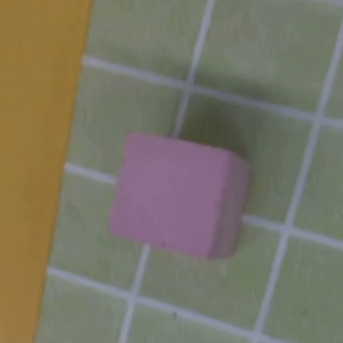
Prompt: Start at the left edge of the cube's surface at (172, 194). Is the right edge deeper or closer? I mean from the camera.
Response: Closer.

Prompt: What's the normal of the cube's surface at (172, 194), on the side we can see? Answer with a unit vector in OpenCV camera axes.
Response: [-0.23, -0.08, -0.97]

